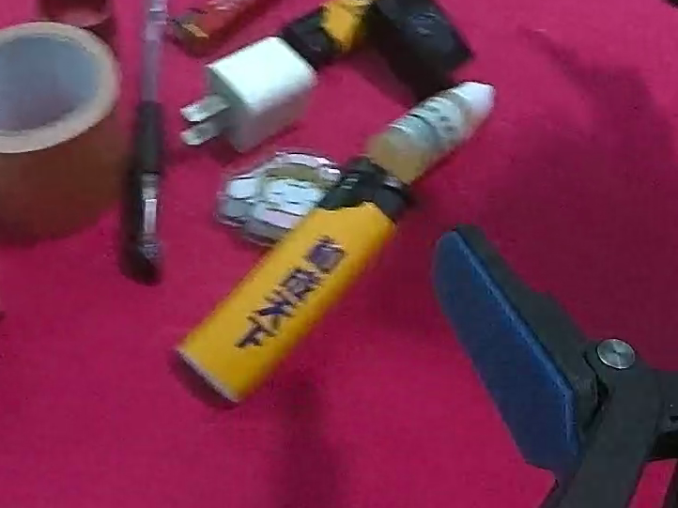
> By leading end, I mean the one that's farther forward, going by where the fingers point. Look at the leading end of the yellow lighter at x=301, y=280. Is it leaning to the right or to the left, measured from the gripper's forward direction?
to the right
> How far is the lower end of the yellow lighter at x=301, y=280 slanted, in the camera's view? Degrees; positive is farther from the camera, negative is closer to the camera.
-13
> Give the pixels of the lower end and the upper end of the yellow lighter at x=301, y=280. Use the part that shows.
x=206, y=383 and x=389, y=172
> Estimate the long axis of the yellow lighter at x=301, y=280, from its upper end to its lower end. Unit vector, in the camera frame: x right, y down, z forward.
[-0.60, 0.74, -0.29]
